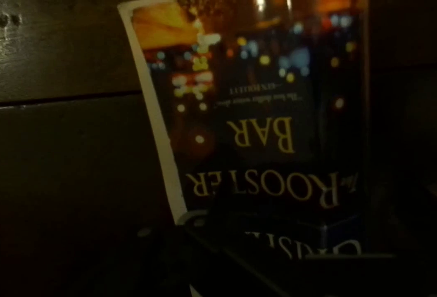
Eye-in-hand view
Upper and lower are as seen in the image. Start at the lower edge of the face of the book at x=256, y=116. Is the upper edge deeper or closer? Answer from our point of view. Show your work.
Normal (right, down, forward): [-0.47, 0.33, -0.82]
Result: Closer
